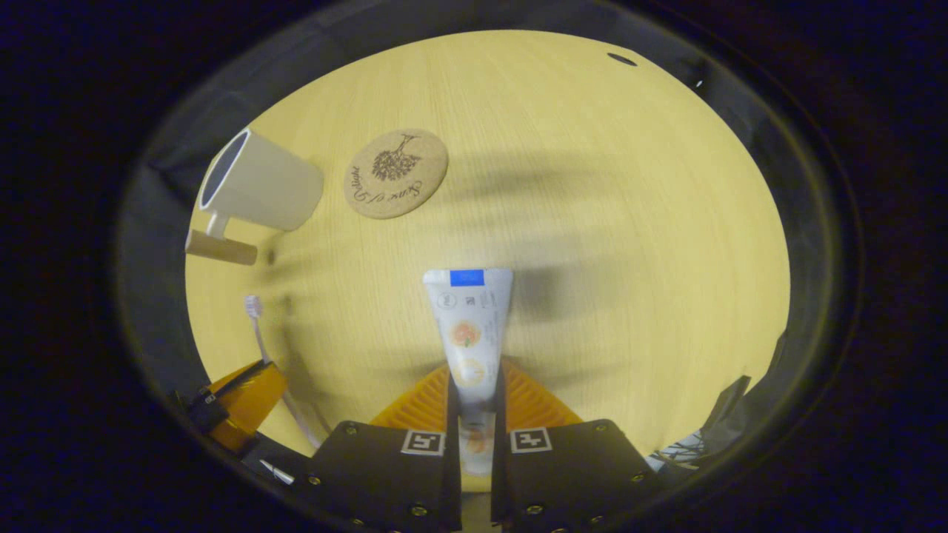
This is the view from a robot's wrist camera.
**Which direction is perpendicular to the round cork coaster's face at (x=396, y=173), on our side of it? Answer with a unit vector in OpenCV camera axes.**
x=-0.10, y=-0.13, z=-0.99

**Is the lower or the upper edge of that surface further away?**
upper

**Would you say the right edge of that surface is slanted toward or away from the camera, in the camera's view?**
toward

